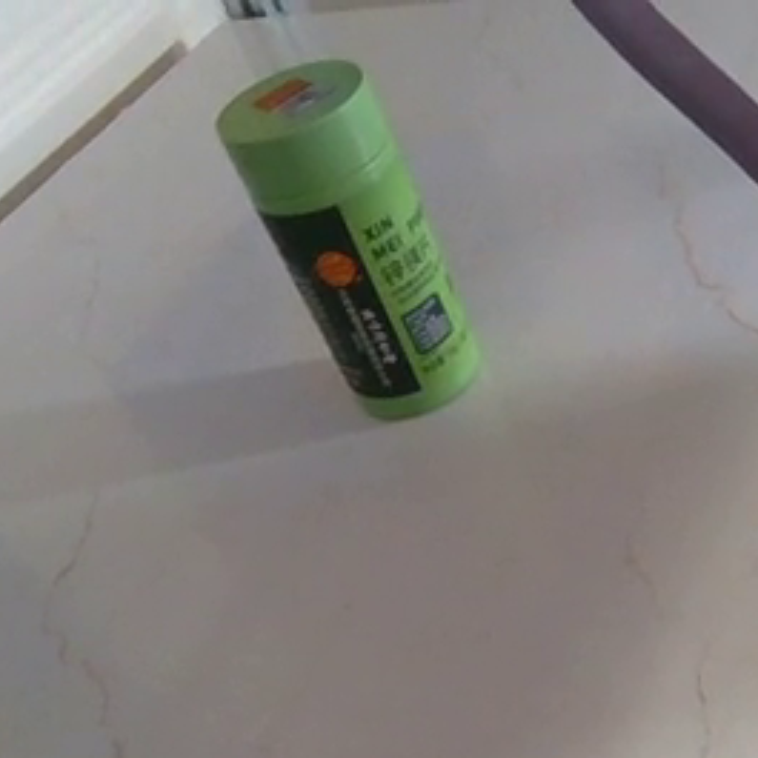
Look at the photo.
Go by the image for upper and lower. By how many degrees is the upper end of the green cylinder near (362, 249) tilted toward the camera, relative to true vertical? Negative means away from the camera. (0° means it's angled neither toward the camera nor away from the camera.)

-1

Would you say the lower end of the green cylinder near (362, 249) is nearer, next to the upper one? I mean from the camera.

No.

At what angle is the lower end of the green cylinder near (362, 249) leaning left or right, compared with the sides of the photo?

Right by 26°.

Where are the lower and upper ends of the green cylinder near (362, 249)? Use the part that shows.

(437, 407) and (278, 73)

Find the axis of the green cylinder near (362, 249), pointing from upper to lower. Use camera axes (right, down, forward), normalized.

[0.39, 0.77, 0.50]

